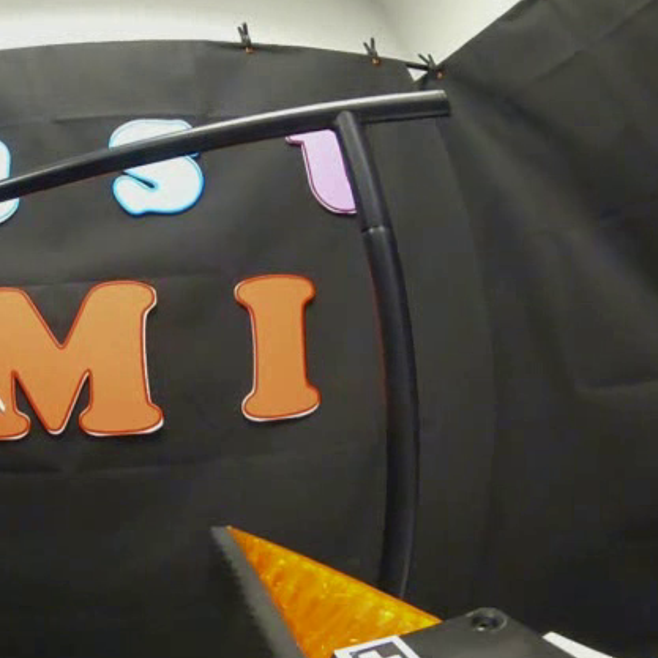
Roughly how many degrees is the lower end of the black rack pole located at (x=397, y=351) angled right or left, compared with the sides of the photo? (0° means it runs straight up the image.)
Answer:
right by 6 degrees
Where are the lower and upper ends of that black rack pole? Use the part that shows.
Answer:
(x=388, y=595) and (x=341, y=110)
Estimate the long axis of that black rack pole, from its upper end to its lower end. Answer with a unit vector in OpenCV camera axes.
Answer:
[0.11, 0.99, -0.04]
